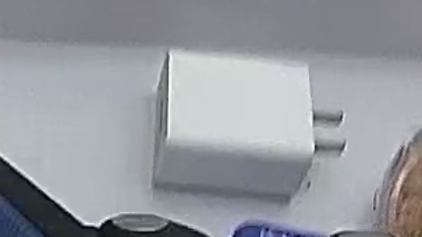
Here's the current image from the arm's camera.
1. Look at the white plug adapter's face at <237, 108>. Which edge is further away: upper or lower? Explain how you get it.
Normal (right, down, forward): (0.22, -0.55, -0.80)
Result: the upper edge
